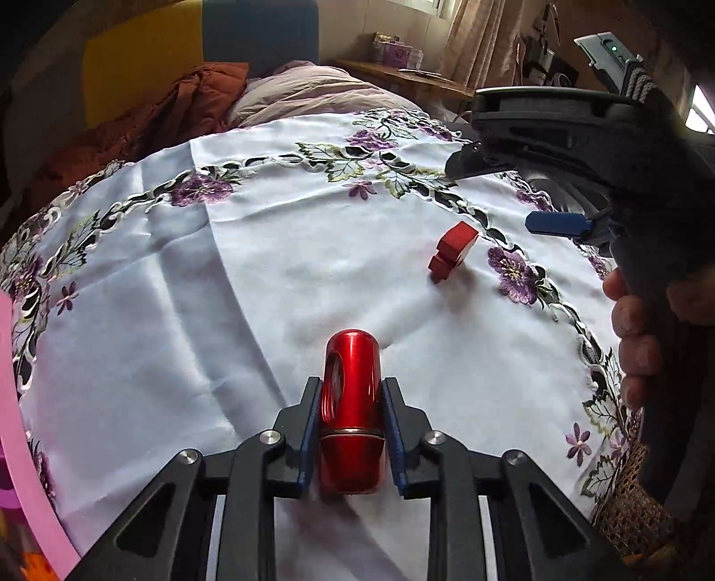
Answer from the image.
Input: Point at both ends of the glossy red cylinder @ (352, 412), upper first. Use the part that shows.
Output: (348, 329) and (355, 494)
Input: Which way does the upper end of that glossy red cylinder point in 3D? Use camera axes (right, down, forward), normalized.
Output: (-0.05, -0.70, 0.71)
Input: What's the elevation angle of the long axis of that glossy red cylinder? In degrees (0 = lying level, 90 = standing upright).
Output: 8°
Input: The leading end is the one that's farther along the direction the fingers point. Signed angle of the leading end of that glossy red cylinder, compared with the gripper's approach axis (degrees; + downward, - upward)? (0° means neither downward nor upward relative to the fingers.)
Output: -34
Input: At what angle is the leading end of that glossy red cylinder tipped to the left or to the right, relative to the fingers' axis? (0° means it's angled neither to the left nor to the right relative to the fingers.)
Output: 2° left
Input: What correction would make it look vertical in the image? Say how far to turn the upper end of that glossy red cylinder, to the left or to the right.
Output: turn it 2° right
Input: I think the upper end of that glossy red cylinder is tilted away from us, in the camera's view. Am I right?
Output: yes
